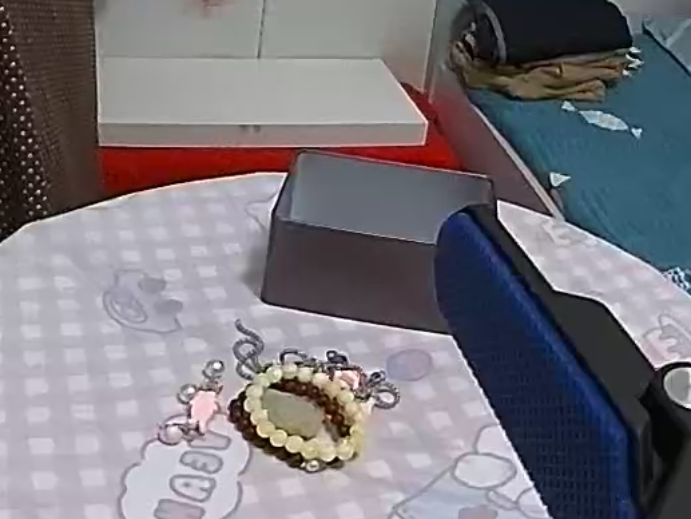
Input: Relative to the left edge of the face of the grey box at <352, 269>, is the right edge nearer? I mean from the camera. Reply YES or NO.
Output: YES
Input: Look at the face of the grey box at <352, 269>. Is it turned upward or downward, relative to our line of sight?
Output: Down
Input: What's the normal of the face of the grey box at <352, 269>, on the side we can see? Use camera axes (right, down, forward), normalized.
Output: [-0.13, 0.54, -0.83]
